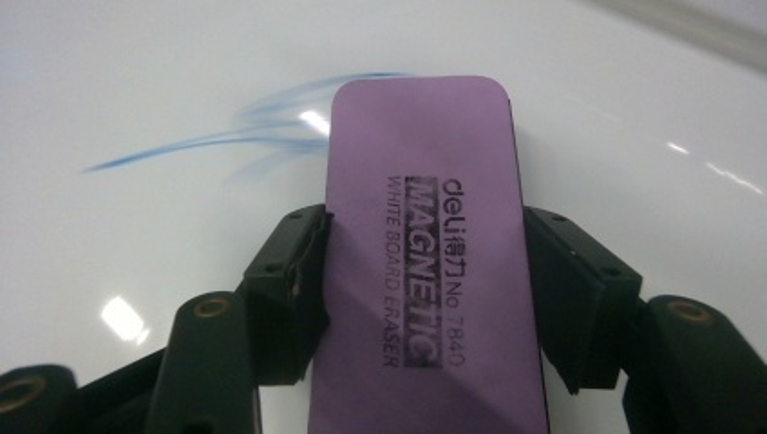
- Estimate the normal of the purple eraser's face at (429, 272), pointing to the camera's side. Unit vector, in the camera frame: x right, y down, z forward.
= x=-0.08, y=-0.30, z=-0.95
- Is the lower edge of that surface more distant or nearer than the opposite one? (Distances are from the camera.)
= nearer
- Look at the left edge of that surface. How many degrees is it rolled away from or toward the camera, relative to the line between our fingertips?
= away from the camera by 5 deg
